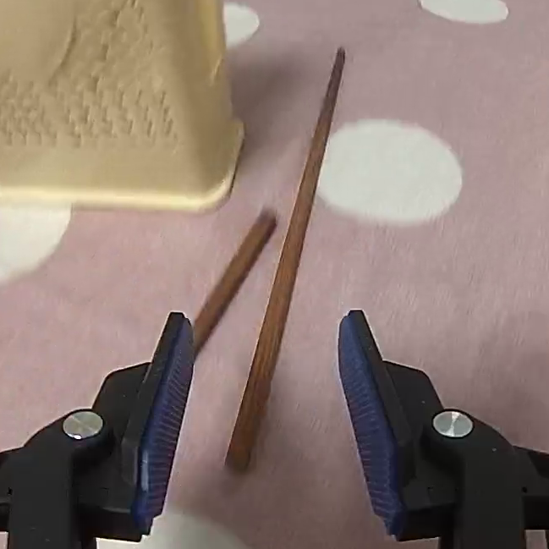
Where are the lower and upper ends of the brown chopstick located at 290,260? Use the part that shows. 235,470 and 340,48
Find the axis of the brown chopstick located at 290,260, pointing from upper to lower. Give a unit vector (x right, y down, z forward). x=-0.21, y=0.80, z=-0.56
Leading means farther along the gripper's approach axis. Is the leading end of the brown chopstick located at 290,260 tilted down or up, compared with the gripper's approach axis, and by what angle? Up by 32 degrees
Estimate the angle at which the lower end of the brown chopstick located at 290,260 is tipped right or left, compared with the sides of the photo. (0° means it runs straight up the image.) Left by 14 degrees
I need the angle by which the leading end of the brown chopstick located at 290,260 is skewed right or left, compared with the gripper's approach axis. Right by 15 degrees
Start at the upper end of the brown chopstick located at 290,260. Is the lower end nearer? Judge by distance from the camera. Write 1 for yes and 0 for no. 1
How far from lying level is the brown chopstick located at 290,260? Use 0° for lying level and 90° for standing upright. 0 degrees
